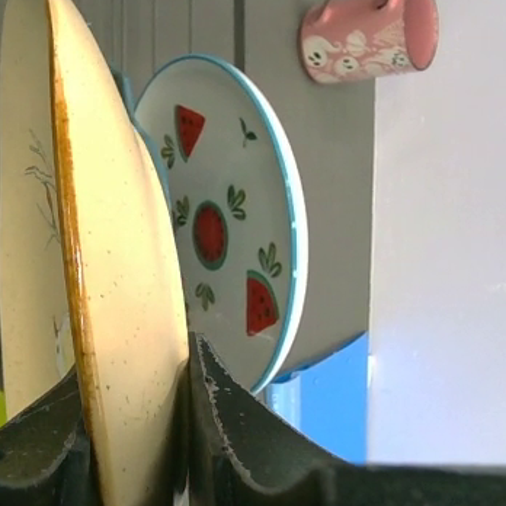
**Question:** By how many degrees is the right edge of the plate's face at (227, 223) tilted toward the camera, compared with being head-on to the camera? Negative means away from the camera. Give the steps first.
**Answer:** Normal (right, down, forward): [-0.81, 0.08, -0.57]
Result: 57

